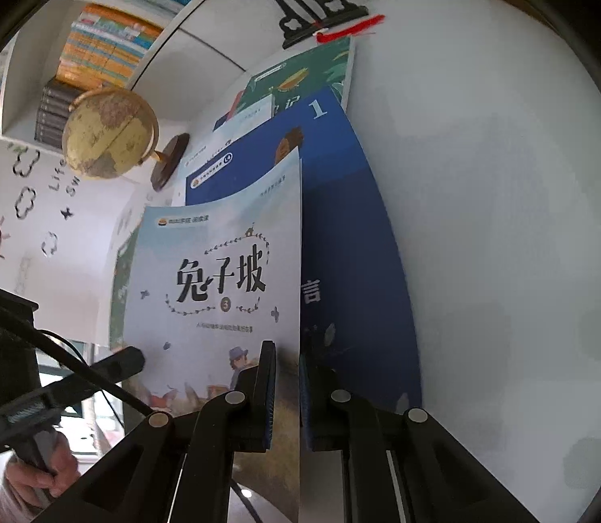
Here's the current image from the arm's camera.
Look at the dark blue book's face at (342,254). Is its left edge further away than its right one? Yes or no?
yes

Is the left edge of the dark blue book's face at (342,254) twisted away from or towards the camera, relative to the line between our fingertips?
away

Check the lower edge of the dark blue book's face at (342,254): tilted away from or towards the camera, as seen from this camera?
towards

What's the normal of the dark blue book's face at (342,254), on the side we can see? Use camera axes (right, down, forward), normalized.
[-0.49, -0.20, -0.85]

